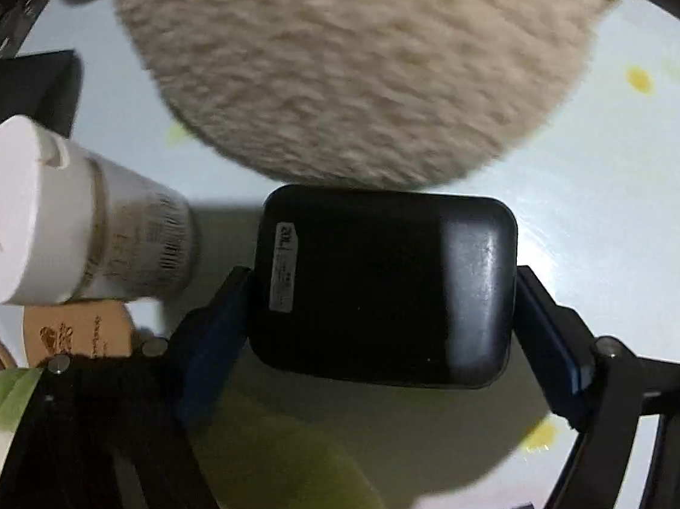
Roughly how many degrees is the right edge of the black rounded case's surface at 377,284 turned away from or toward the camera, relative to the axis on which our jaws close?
toward by 7 degrees
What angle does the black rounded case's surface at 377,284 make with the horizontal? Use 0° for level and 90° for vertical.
2 degrees
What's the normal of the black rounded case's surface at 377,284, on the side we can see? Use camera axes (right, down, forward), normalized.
(-0.20, -0.05, -0.98)
